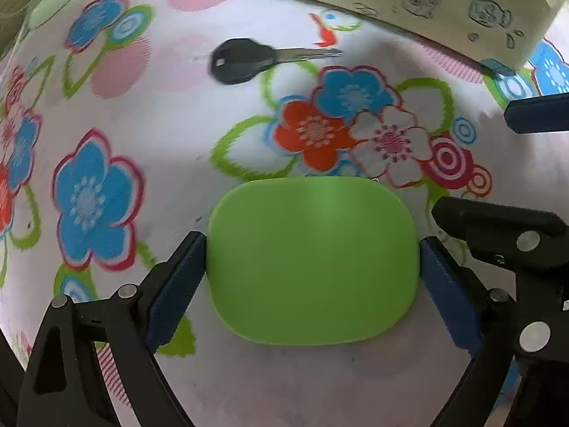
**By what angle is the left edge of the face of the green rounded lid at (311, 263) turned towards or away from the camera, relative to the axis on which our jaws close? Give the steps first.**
Normal (right, down, forward): x=-0.07, y=-0.11, z=-0.99
Line between the fingertips: x=1.00, y=0.01, z=-0.08
Result: 0°.

